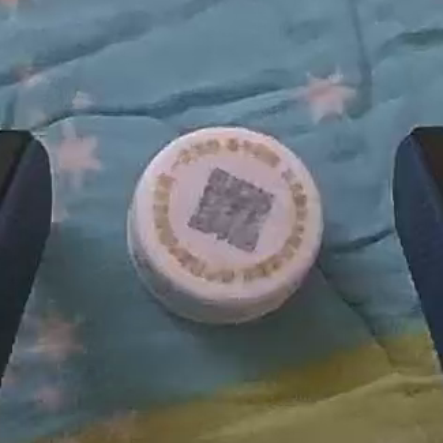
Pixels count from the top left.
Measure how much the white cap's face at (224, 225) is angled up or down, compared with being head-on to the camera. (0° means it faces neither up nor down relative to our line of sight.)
16 degrees up
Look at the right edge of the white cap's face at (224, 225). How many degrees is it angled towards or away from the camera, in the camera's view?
8 degrees away
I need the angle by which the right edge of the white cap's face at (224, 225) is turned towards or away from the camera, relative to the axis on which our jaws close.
7 degrees away
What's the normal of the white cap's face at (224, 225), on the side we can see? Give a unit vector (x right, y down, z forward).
(0.13, -0.28, -0.95)
